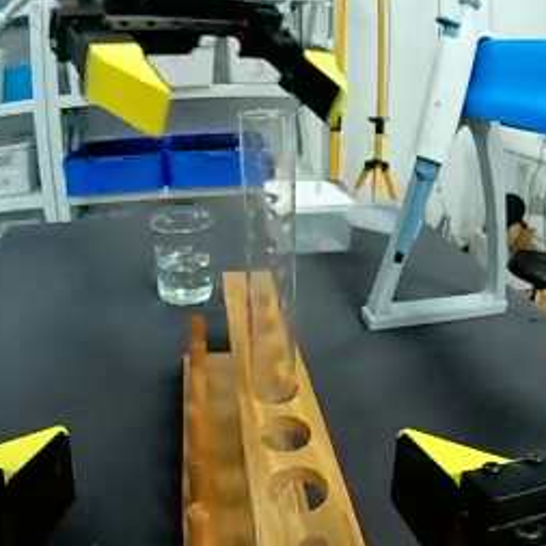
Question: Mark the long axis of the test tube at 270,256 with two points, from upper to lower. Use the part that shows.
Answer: 266,110 and 272,402

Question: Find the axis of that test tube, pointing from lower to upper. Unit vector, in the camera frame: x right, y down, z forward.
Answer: [-0.01, -0.94, -0.35]

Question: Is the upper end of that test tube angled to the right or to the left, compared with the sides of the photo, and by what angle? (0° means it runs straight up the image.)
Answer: 1° to the left.

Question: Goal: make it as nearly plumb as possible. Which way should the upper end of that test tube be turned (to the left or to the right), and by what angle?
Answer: Turn it 2° to the right.

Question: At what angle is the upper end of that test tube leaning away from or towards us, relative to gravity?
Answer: 4° away from us.

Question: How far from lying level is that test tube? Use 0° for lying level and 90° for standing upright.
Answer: 86°.

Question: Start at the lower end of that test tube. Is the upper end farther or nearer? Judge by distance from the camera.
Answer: Nearer.

